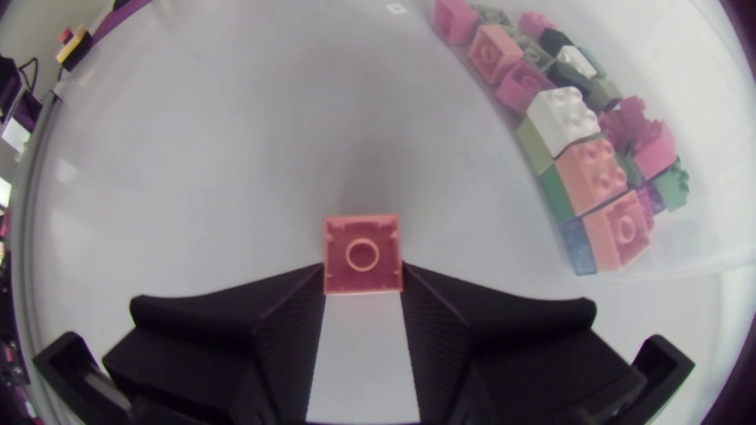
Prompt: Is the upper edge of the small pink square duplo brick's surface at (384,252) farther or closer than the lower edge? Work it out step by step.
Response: Normal (right, down, forward): x=0.02, y=-0.29, z=-0.96
Result: Farther

